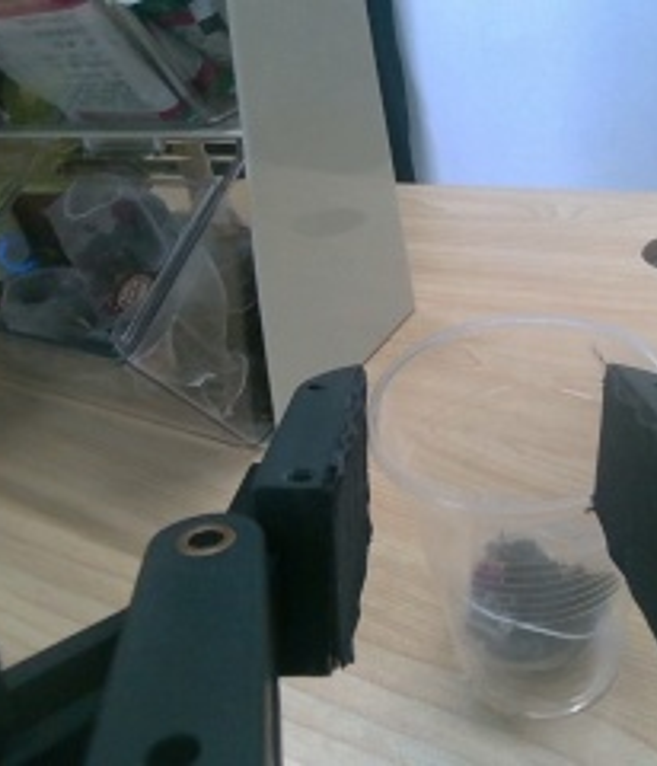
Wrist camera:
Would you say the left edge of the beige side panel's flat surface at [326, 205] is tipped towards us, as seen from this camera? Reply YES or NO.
YES
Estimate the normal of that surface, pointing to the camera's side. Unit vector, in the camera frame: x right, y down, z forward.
[0.81, 0.17, -0.57]
